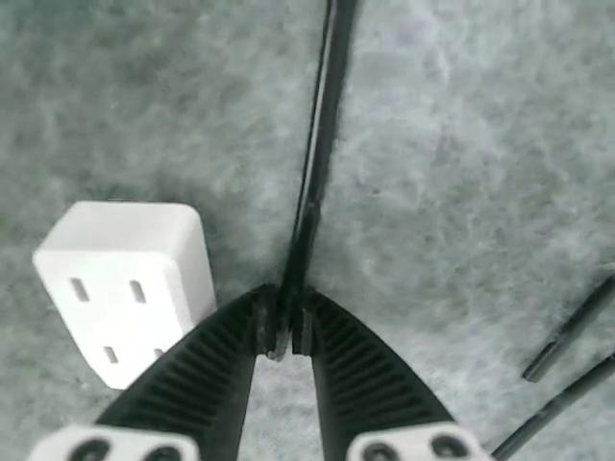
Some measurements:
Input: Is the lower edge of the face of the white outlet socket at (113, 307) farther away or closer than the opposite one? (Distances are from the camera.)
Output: Farther away.
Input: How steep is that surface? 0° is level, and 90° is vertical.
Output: 4 deg.
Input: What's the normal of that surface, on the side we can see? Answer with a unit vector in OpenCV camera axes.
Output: x=-0.05, y=0.56, z=-0.83
